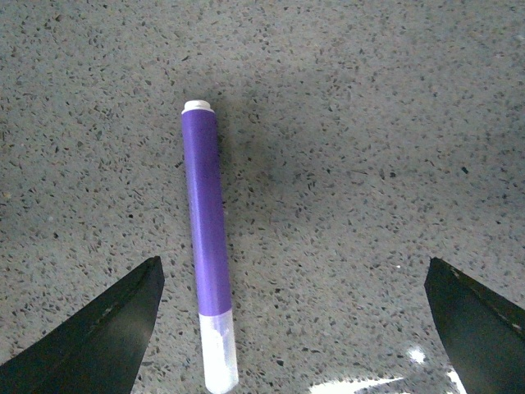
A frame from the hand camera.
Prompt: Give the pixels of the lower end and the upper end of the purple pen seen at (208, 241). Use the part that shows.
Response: (222, 393) and (196, 100)

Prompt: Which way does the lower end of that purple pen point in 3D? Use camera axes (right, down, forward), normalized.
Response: [0.10, 0.99, -0.06]

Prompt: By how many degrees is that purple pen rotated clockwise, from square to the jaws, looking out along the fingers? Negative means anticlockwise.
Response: -8

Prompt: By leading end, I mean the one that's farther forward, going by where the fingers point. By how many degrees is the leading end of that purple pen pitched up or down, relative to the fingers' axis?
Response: Up by 57 deg

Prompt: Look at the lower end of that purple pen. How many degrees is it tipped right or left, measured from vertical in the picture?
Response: Right by 5 deg

